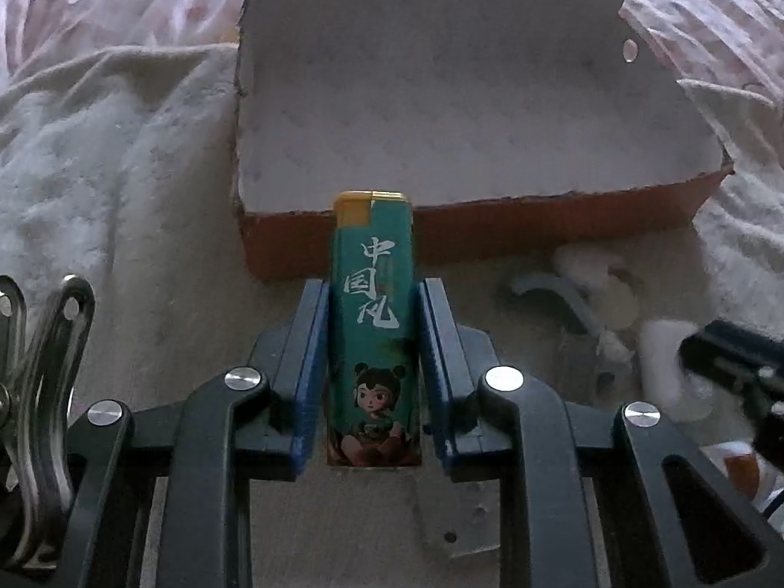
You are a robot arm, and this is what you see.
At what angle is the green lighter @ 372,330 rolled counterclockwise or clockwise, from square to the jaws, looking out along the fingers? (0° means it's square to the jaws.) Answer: 0°
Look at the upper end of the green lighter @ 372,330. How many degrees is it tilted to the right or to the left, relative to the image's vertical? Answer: 0°
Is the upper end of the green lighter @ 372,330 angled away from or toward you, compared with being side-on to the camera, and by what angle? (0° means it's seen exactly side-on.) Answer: 10° away
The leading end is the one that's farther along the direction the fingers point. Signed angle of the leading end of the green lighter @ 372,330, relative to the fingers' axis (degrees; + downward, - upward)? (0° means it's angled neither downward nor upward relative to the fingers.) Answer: -46
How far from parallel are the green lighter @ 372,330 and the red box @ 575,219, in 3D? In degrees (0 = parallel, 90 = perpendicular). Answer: 81°
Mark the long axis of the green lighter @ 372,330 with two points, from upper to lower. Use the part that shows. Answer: 374,190 and 371,467
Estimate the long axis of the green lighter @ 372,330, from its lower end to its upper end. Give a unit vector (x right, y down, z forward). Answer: [-0.01, -0.97, 0.24]
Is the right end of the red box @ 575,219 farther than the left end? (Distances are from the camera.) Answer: yes
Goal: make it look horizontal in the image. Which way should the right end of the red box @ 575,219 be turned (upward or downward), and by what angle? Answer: turn it 9° down
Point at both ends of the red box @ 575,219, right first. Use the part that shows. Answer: 733,192 and 415,240
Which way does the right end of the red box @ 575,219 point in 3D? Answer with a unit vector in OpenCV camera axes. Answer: [0.97, -0.12, 0.19]
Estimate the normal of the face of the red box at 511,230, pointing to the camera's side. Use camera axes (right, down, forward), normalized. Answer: [0.17, 0.90, -0.39]
